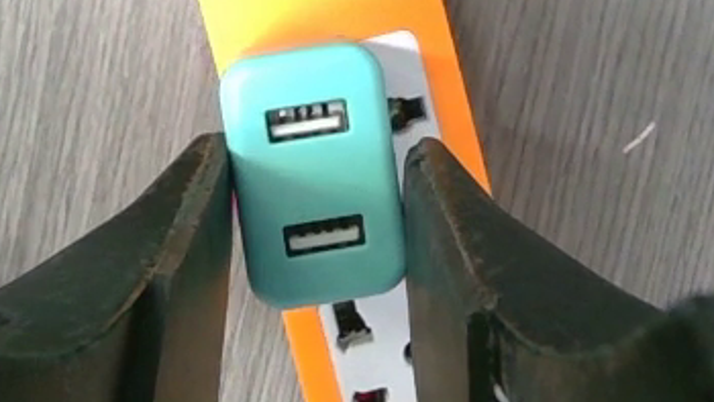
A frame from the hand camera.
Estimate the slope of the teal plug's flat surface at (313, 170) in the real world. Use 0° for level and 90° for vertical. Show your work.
Normal (right, down, forward): x=0.07, y=0.16, z=-0.98
Up: x=-0.10, y=0.22, z=-0.97
Result: 10°
